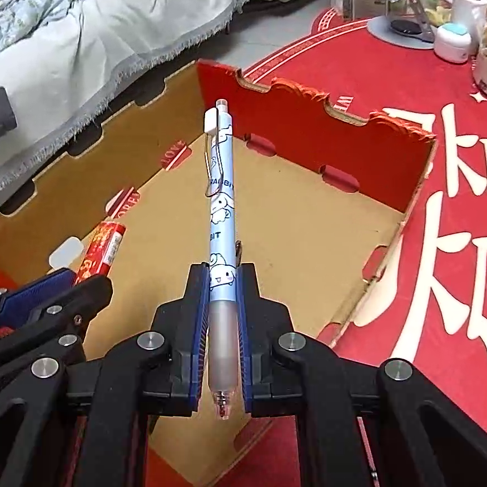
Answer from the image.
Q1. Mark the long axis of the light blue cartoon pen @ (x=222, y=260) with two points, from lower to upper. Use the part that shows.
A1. (x=225, y=419) and (x=220, y=99)

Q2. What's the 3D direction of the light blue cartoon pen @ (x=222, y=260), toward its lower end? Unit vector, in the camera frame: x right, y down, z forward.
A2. x=0.04, y=0.92, z=-0.39

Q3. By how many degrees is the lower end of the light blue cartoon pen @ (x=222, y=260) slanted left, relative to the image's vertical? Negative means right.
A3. -1

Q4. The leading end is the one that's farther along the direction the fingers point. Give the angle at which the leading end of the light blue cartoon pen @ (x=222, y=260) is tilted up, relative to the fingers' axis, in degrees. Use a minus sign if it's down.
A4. 43

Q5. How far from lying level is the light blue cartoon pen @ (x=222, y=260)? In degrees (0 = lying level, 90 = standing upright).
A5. 9 deg

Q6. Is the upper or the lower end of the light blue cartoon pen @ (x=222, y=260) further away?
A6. Upper

